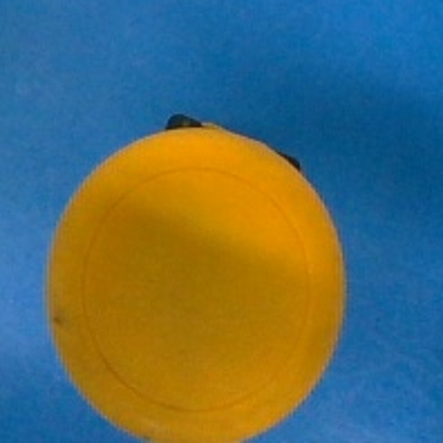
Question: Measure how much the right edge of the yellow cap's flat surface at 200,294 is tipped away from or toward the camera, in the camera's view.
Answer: 0°

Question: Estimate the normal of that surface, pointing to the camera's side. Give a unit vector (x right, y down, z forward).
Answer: [0.01, 0.05, -1.00]

